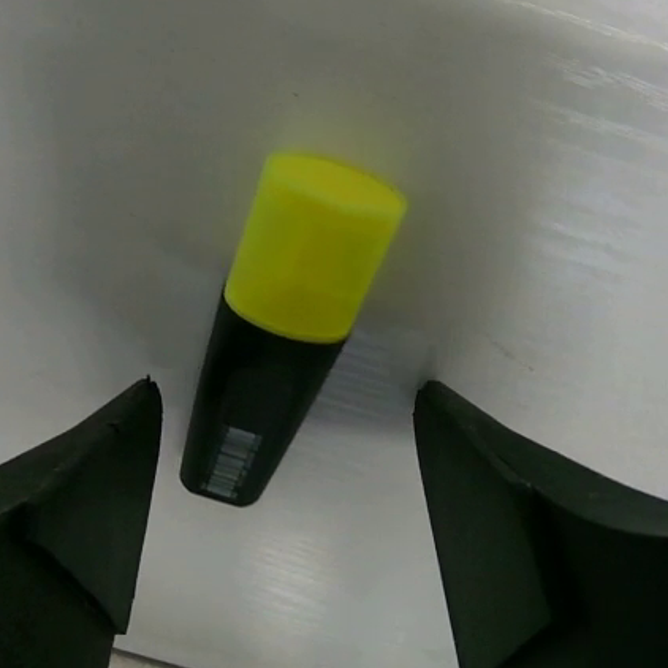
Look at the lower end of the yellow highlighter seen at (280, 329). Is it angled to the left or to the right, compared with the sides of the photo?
To the left

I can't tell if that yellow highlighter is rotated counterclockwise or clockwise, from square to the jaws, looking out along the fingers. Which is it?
Clockwise

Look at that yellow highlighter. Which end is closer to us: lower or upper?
The upper end

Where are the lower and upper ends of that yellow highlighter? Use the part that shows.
(218, 501) and (340, 162)

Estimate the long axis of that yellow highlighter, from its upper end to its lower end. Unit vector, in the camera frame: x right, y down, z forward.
(-0.31, 0.69, 0.65)

